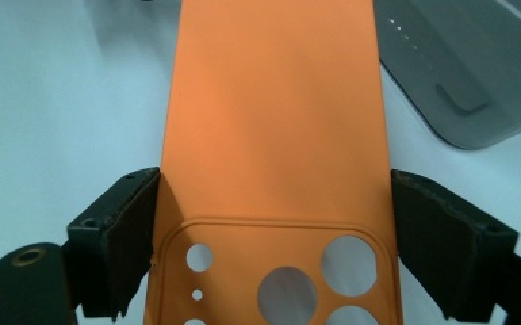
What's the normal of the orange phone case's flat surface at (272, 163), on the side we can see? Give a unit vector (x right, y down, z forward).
x=0.05, y=-0.19, z=-0.98

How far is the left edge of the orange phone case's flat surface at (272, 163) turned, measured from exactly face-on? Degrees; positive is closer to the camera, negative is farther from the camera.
6

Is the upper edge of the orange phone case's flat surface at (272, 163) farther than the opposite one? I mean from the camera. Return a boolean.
True

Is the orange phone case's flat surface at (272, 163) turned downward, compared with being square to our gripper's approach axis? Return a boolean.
False

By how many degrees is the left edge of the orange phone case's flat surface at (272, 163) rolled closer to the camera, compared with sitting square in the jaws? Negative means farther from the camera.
-1

